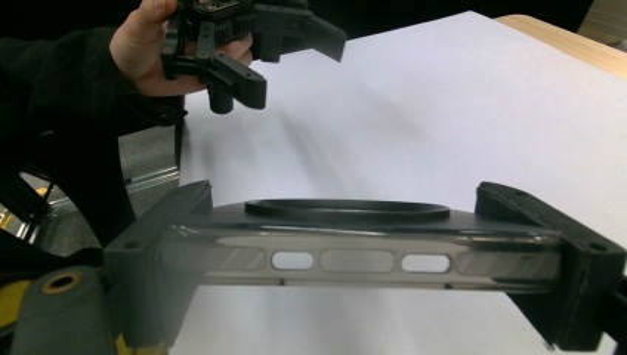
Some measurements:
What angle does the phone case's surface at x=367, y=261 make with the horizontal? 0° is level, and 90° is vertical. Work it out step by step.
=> Normal (right, down, forward): (-0.02, 0.19, -0.98)
Up: (-0.13, -0.71, -0.69)
Result: 57 deg
